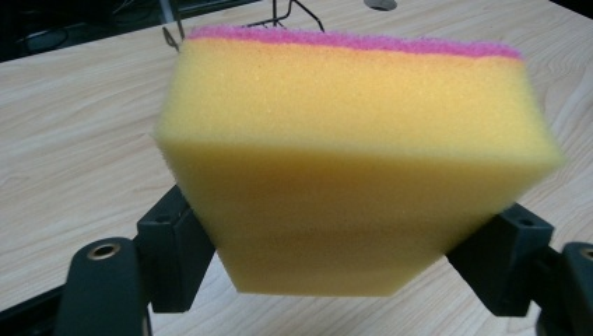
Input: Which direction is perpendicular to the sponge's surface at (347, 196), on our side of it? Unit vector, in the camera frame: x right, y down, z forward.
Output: [-0.03, 0.83, -0.56]
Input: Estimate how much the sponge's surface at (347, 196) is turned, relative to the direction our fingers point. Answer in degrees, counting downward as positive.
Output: 38
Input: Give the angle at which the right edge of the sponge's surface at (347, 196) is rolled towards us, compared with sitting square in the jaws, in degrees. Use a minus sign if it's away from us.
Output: 1
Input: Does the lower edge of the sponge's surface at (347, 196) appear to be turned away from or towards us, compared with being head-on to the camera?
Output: Away from us.
